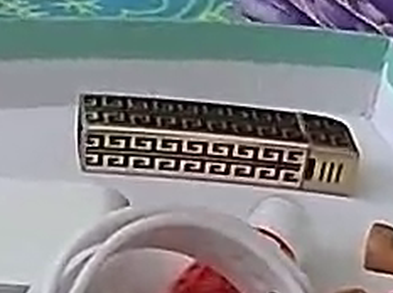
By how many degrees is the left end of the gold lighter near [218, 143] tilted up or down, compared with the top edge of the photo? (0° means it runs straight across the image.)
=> Up by 6°.
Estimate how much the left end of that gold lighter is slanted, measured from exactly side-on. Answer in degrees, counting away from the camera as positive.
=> -10
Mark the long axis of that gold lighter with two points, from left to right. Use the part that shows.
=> [76, 133] and [359, 160]
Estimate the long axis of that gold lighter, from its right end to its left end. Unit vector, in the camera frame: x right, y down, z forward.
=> (-0.99, -0.06, -0.16)
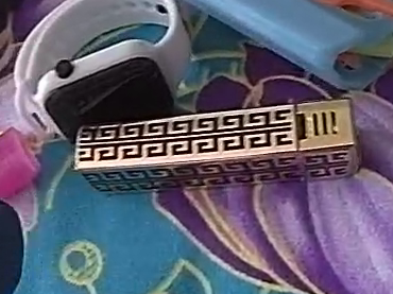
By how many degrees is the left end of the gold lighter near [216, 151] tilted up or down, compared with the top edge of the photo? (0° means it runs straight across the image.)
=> Down by 4°.
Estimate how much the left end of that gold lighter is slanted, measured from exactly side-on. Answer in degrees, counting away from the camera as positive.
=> 12
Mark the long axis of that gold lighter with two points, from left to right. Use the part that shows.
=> [75, 159] and [358, 138]
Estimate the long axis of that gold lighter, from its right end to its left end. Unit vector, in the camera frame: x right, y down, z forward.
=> (-0.97, 0.08, 0.23)
